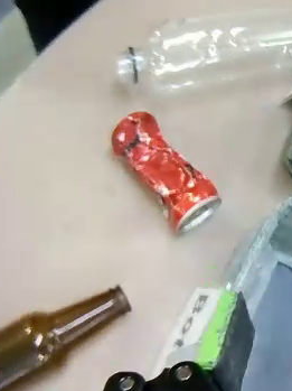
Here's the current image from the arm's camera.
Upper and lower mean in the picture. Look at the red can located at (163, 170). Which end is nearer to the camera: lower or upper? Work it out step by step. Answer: Ends: upper (122, 120); lower (205, 219)
Axis, lower to upper (right, down, forward): (-0.59, -0.71, 0.39)
Result: the lower end
